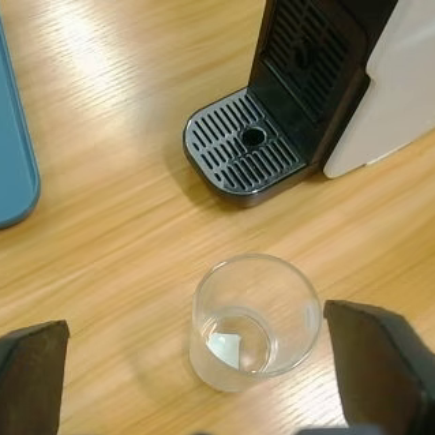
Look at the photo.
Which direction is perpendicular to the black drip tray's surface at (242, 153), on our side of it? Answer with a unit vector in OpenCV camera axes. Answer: [0.06, -0.47, -0.88]
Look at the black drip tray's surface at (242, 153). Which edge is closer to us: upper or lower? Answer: the lower edge
